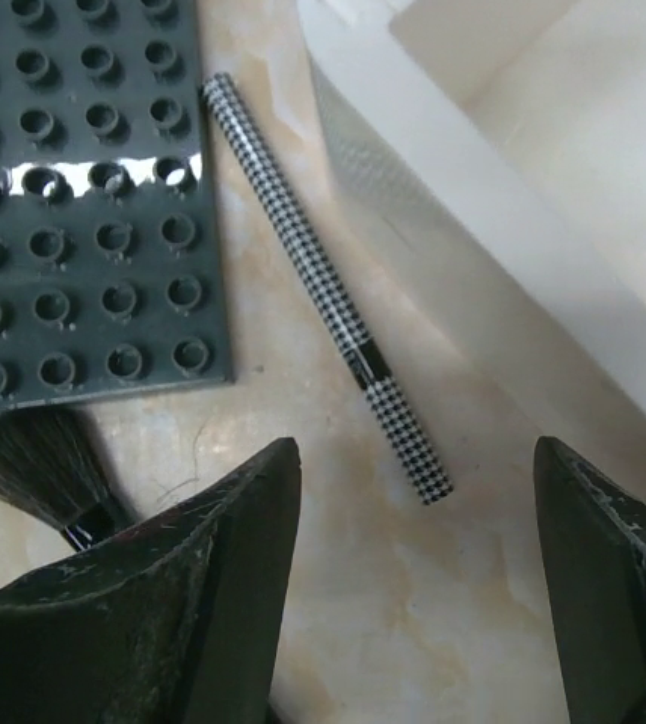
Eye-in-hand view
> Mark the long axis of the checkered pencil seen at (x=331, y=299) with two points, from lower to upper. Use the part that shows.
(x=441, y=498) and (x=210, y=77)
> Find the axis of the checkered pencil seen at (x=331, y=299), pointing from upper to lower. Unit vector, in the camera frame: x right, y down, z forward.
[0.47, 0.88, -0.08]
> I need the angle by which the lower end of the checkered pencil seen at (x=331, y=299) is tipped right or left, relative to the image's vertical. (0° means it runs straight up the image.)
right by 29°
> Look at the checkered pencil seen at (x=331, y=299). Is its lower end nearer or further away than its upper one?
nearer
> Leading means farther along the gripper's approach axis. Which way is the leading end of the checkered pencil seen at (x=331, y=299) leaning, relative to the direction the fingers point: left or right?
left
